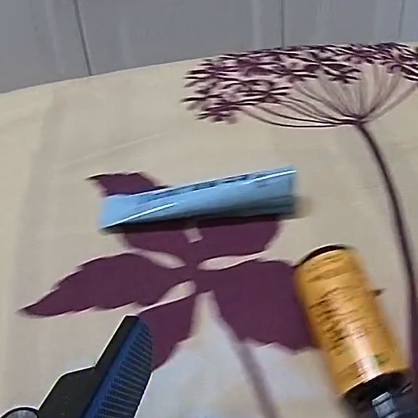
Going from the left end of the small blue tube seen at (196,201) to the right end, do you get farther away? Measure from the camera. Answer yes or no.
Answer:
No.
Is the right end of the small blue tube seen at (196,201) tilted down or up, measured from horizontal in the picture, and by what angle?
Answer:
Up by 6 degrees.
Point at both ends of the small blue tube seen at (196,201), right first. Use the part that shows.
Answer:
(298,190) and (96,213)
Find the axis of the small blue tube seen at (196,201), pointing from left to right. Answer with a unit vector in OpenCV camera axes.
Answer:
(0.97, -0.10, -0.21)
